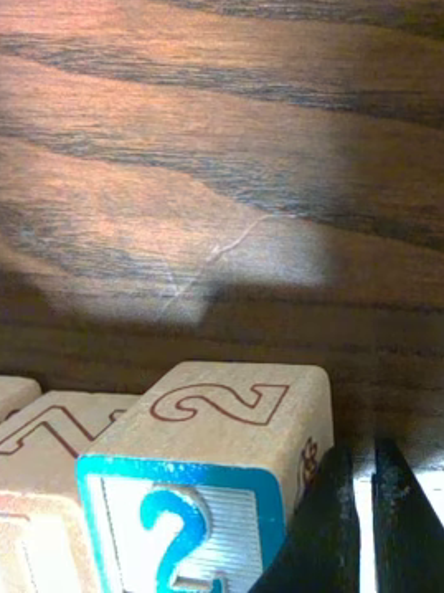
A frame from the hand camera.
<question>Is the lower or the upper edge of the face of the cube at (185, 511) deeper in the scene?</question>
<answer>the lower edge</answer>
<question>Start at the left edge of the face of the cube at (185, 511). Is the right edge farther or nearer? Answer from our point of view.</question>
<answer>nearer</answer>
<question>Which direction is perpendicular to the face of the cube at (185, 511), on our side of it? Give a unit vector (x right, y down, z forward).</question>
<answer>(-0.35, 0.28, -0.89)</answer>
